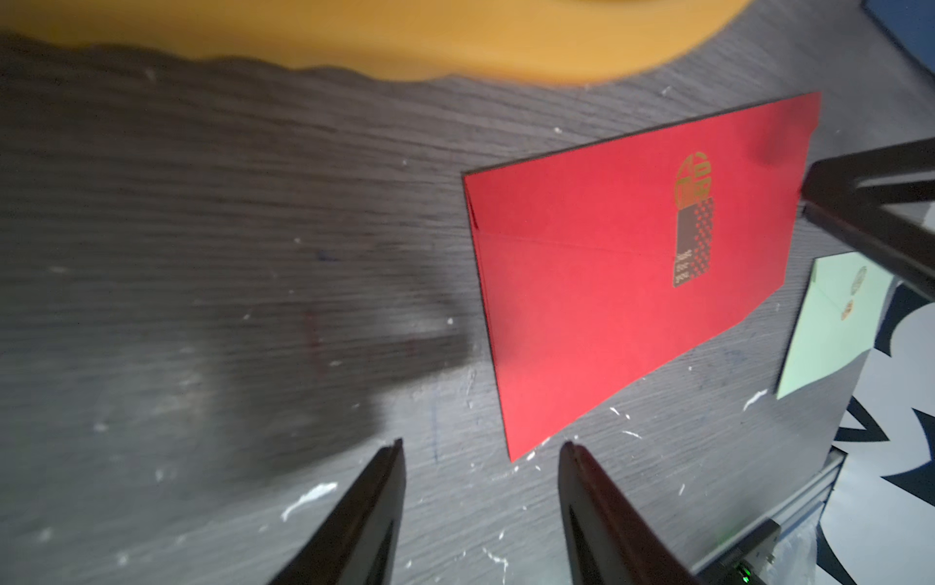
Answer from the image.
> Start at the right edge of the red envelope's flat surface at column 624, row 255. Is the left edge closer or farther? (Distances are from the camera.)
closer
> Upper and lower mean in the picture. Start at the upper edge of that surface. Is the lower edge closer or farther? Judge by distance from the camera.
farther
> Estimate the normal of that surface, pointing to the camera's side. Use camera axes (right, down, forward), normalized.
x=0.44, y=0.29, z=-0.85
